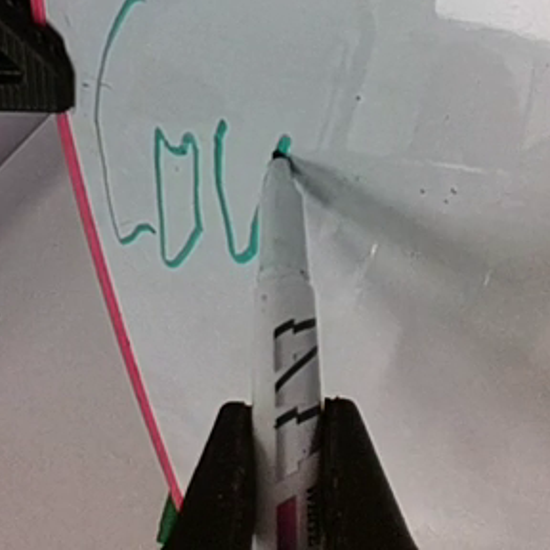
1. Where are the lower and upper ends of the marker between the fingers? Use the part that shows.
290,549 and 282,151
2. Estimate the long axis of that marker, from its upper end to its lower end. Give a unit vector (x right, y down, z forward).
[0.00, 0.76, -0.65]
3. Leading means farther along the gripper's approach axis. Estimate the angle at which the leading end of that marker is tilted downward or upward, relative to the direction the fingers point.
7° upward
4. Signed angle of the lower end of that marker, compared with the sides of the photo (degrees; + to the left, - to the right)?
-1
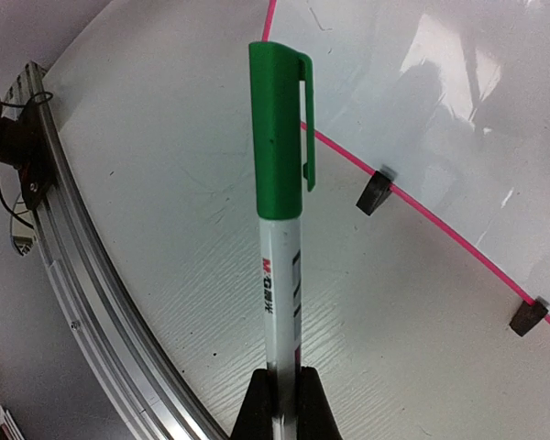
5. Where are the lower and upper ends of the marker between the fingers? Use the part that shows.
285,439 and 277,42
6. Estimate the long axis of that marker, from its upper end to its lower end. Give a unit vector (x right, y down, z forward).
[0.02, 0.98, 0.22]
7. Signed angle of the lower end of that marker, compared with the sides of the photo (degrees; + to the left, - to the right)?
-1
